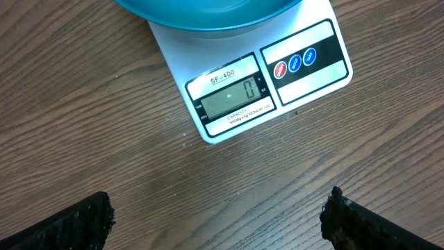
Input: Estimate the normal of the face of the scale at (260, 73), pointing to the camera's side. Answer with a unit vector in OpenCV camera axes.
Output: [0.04, 0.15, -0.99]
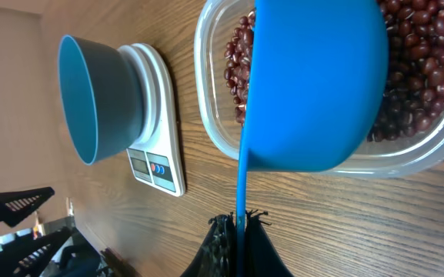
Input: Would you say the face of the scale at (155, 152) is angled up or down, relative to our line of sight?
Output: down
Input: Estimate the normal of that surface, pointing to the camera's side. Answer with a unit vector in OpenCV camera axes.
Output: [-0.74, 0.24, -0.63]
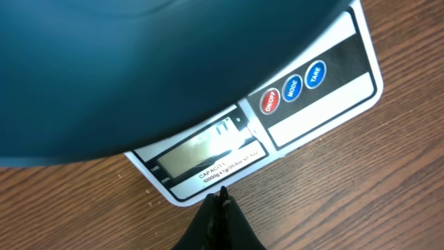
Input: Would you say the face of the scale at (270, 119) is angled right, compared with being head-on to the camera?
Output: yes
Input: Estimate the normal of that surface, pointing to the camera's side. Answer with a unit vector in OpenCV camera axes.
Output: [0.08, 0.39, -0.92]
